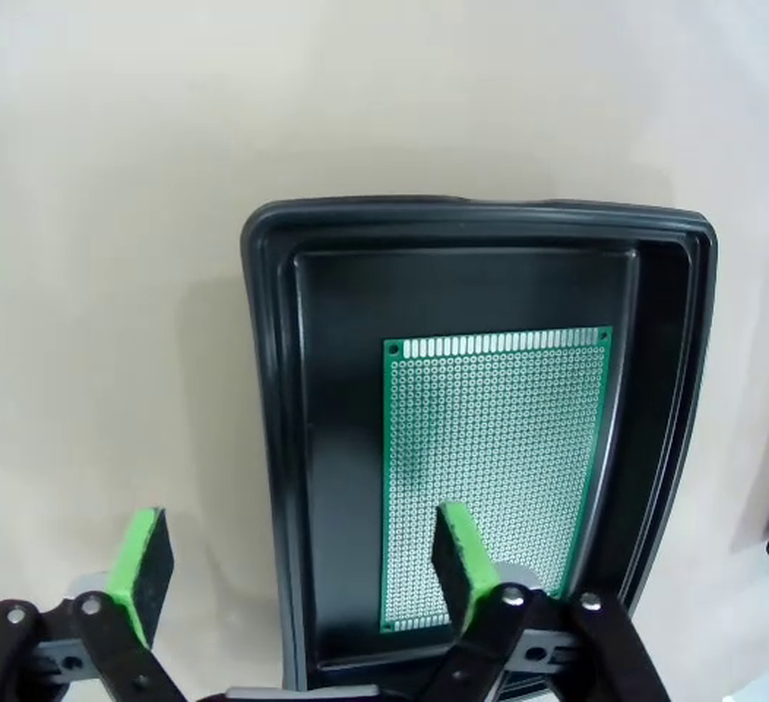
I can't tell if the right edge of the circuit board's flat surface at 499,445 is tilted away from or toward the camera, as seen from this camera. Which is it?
Away
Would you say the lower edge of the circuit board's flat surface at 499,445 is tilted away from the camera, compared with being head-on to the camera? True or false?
True
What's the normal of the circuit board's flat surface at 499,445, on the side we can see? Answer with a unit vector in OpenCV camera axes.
(0.21, 0.29, -0.93)
